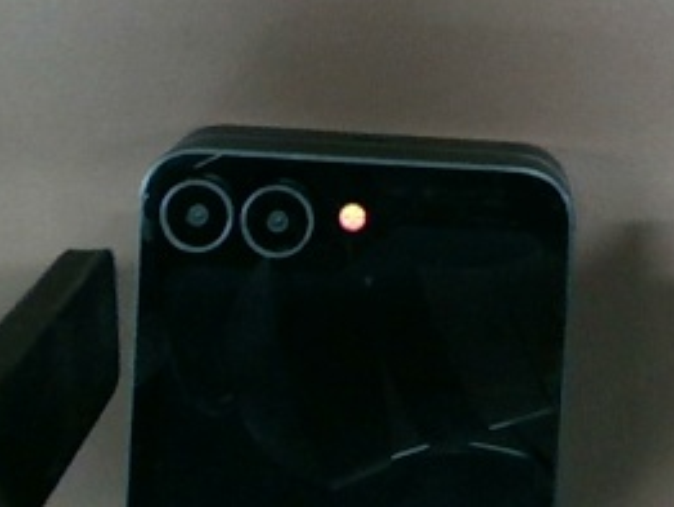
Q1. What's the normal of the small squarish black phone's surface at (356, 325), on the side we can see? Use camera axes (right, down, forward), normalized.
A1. x=-0.12, y=0.35, z=-0.93

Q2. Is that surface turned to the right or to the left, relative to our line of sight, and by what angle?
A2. To the left by 7 degrees.

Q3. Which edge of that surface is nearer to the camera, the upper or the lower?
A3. The upper edge.

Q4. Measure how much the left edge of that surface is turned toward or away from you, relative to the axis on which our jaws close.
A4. Toward me by 1 degree.

